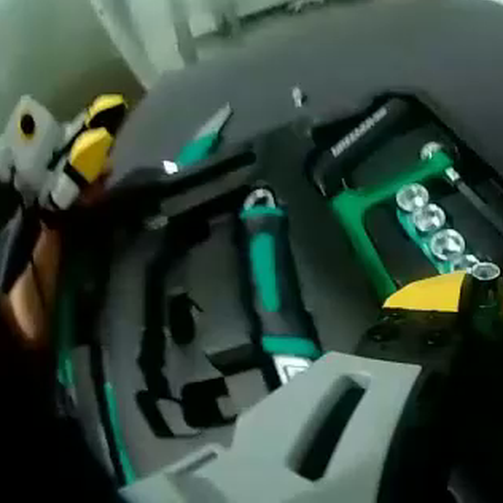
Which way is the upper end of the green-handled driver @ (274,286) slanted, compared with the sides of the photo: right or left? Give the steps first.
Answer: Ends: upper (260,188); lower (301,380)
Result: left
